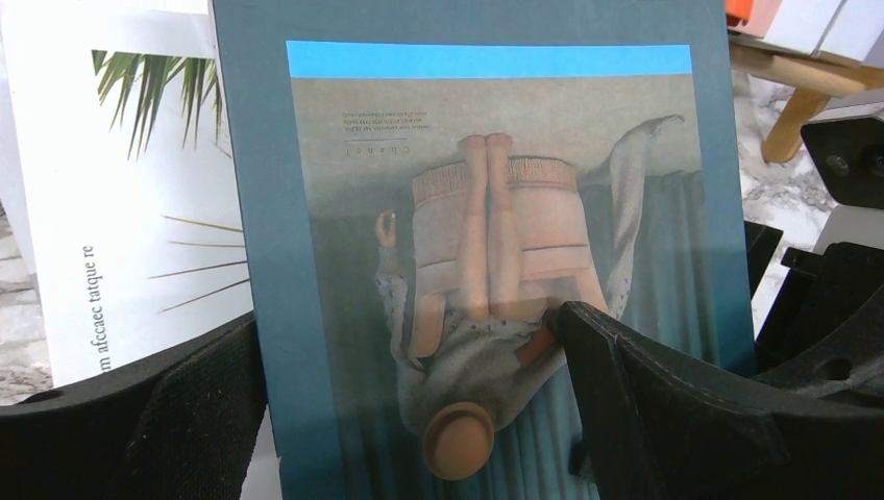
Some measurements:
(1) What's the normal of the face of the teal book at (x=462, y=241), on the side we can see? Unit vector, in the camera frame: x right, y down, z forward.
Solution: [0.30, -0.05, -0.95]
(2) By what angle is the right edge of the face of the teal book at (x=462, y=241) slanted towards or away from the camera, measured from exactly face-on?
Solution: 20° away from the camera
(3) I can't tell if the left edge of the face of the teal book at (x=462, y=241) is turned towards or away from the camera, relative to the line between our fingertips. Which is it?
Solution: towards the camera
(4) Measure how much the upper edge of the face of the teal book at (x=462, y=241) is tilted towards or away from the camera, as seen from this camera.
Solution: 4° away from the camera
